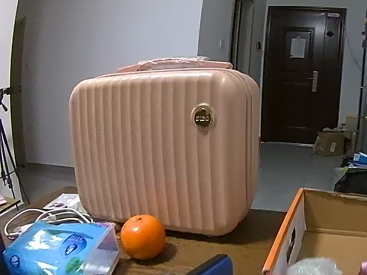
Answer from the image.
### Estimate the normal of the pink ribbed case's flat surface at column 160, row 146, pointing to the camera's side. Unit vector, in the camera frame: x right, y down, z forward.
(-0.42, 0.17, -0.89)

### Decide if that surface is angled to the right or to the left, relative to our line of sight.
to the left

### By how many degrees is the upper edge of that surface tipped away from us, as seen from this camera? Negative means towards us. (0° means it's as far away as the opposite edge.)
-13

